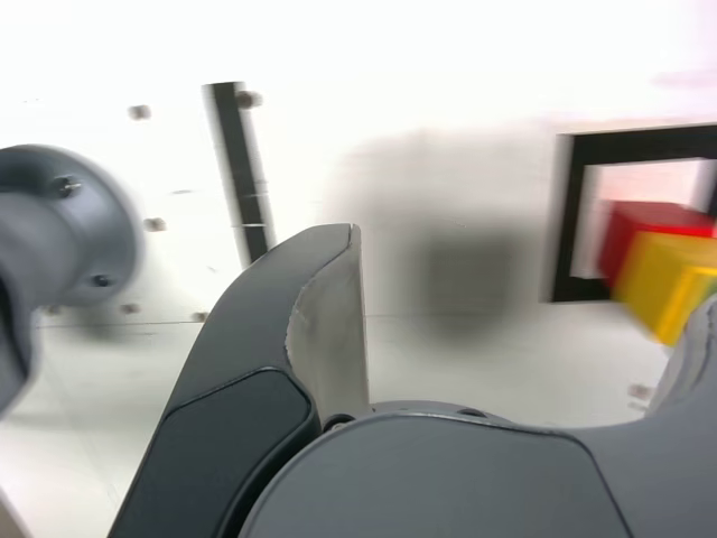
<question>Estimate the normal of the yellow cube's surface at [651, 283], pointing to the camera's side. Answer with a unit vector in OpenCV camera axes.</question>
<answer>(-1.00, -0.05, 0.08)</answer>
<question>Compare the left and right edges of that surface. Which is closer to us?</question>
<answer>Right</answer>
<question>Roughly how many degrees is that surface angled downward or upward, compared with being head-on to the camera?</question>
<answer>Up by 5°</answer>
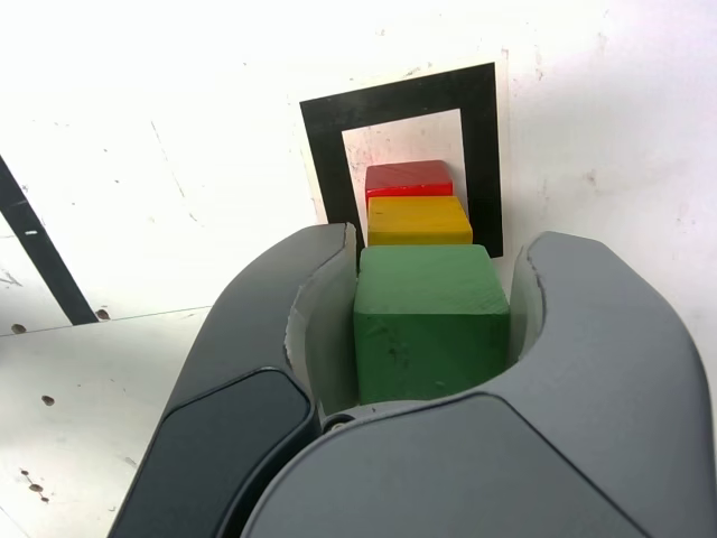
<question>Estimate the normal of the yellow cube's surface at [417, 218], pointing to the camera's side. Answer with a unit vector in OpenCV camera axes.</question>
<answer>(-0.06, -0.85, -0.52)</answer>
